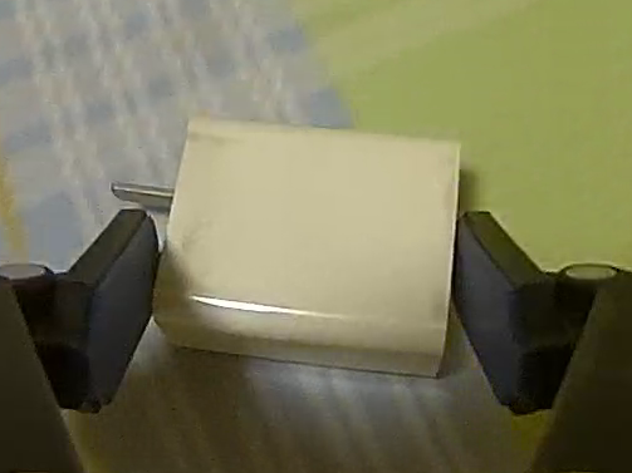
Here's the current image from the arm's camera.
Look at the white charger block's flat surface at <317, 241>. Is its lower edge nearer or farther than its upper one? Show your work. Normal (right, down, forward): [-0.03, -0.32, -0.95]
Result: nearer
